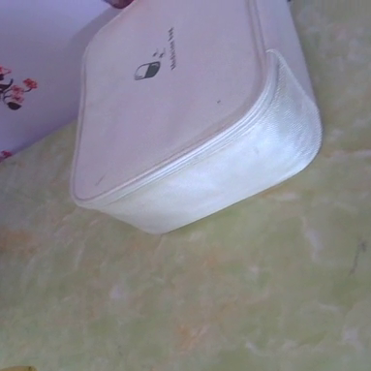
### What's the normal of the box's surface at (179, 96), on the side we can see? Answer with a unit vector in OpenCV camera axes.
x=-0.64, y=-0.41, z=-0.65

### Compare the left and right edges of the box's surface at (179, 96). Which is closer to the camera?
the right edge

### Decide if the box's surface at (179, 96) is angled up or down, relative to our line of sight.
up

